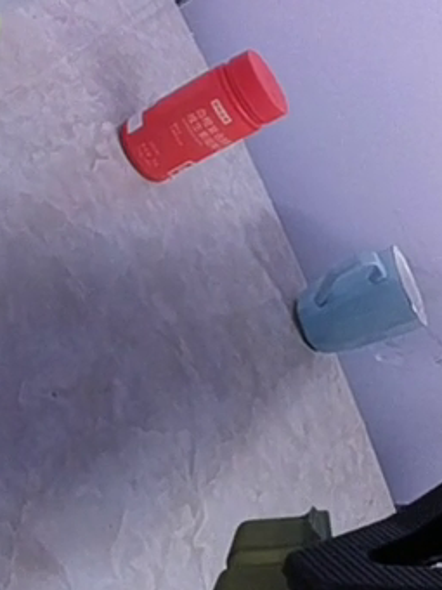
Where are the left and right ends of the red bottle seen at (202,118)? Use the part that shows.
(130,160) and (276,79)

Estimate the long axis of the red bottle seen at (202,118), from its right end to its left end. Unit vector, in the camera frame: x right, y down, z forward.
[-0.84, 0.37, 0.39]

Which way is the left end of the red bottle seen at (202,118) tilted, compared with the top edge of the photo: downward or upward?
Down

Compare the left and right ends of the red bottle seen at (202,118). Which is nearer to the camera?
Right

